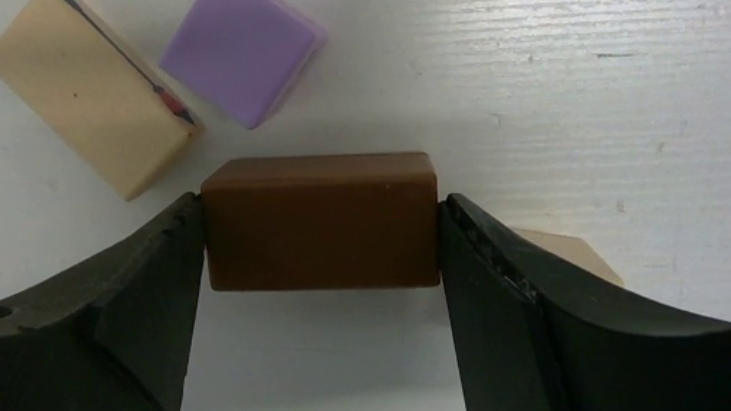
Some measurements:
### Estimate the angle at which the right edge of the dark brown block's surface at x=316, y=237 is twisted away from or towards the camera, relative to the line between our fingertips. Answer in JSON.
{"direction": "towards", "degrees": 6}

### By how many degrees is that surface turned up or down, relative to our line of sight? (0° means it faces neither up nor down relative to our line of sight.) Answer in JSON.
{"direction": "down", "degrees": 26}

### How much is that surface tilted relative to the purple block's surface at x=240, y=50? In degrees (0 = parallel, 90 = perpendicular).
7°

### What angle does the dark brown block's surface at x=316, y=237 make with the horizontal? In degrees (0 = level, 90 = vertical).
6°

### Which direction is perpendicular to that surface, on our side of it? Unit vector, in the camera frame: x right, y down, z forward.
(-0.03, 0.38, -0.92)

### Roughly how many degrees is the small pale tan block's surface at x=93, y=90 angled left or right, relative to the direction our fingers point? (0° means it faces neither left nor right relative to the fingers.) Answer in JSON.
{"direction": "left", "degrees": 7}

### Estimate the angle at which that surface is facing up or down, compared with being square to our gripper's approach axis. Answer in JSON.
{"direction": "up", "degrees": 41}

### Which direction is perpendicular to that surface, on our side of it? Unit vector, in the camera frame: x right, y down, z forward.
(-0.03, 0.28, -0.96)

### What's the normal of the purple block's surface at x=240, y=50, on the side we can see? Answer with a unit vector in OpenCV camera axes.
(-0.01, 0.27, -0.96)

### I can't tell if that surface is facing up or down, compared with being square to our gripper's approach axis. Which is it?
up

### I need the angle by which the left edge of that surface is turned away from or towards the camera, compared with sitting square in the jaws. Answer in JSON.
{"direction": "away", "degrees": 4}

